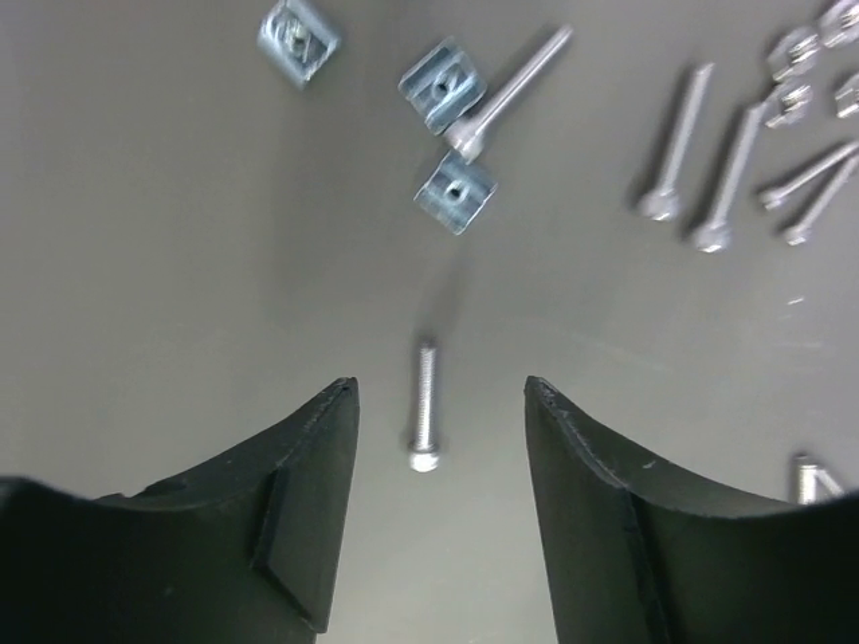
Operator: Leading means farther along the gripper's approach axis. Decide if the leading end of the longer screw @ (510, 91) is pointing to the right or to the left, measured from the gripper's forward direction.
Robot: right
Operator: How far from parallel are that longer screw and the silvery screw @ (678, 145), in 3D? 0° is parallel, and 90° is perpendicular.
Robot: 33°
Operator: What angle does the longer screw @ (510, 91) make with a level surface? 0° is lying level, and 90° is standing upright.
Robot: 4°
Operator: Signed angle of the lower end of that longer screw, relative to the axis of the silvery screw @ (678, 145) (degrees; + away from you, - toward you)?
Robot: -6
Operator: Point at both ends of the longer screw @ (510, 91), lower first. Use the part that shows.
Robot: (454, 149) and (571, 27)
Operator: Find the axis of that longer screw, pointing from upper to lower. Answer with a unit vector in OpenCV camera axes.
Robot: x=-0.70, y=0.70, z=0.13
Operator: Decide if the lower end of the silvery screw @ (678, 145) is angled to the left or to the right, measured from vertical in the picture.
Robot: left
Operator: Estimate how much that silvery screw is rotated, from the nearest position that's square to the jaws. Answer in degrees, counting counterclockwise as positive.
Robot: -15
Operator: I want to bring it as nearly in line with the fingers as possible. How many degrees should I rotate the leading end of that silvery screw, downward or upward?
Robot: turn it 56° down
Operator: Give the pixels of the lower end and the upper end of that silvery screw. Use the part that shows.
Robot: (654, 220) and (704, 62)
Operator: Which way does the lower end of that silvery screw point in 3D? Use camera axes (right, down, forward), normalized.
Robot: x=-0.20, y=0.94, z=0.28
